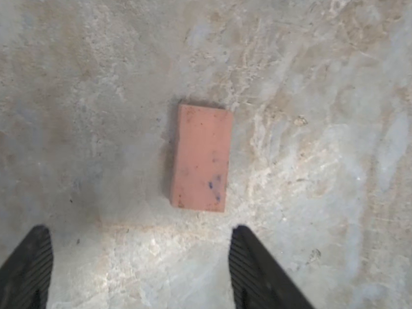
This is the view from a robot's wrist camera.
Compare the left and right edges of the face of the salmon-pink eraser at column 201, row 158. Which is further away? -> The right edge.
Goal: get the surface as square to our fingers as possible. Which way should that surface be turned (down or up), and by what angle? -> Turn it 32° down.
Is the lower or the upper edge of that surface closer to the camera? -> The upper edge.
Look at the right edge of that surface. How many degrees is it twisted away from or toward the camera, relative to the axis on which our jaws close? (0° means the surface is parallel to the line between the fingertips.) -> 2° away from the camera.
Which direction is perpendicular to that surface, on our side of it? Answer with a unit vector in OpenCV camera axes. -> (0.22, 0.19, -0.96)
